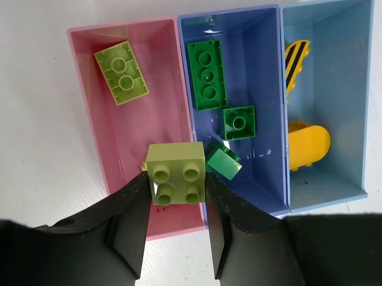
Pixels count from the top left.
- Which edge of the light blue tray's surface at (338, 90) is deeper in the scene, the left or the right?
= the left edge
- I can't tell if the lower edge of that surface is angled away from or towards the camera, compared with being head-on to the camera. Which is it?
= away from the camera
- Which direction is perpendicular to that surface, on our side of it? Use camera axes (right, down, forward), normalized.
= x=-0.98, y=0.17, z=-0.12
